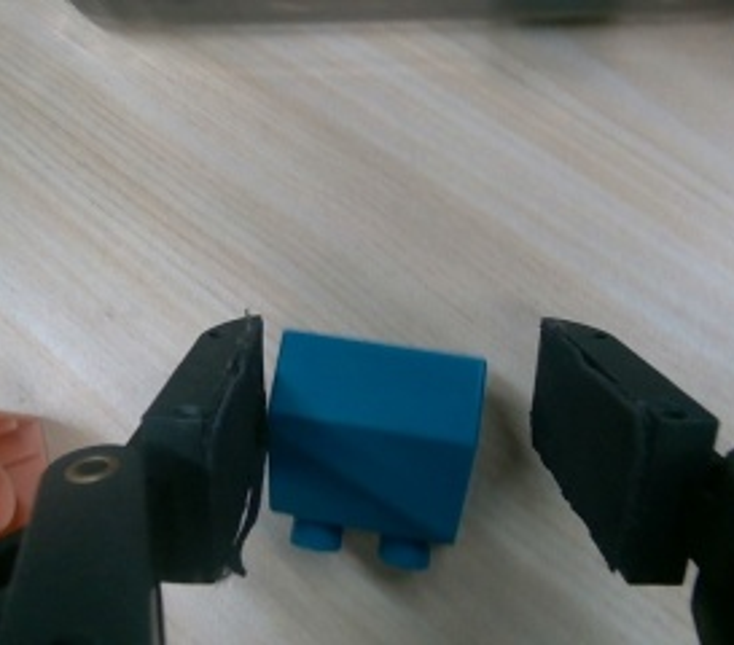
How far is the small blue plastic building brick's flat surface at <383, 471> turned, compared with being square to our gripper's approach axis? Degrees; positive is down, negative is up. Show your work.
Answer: Normal (right, down, forward): (-0.10, 0.31, -0.94)
Fingers: (-0.03, -0.31, 0.95)
Result: 0
